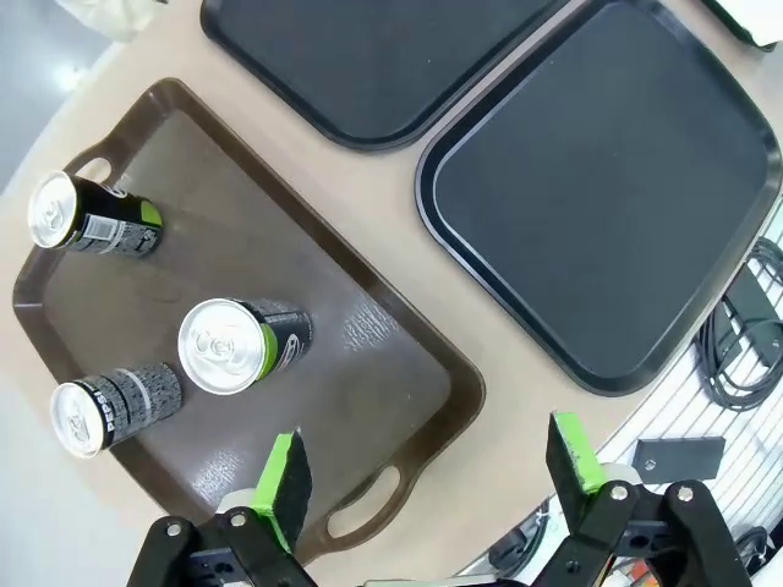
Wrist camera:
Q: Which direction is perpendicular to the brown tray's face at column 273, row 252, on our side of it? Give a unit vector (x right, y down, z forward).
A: (-0.04, 0.02, -1.00)
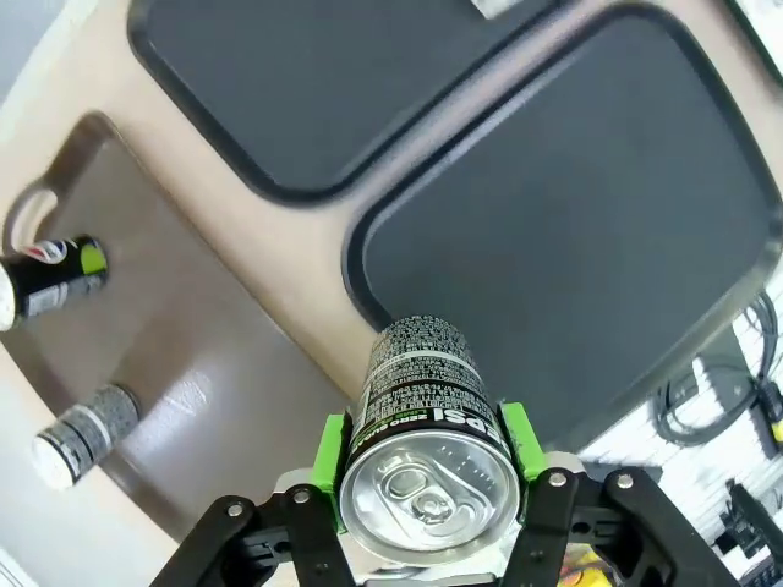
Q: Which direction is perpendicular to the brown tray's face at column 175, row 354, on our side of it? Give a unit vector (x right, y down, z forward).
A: (-0.07, 0.26, -0.96)
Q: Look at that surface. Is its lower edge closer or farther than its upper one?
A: Farther.
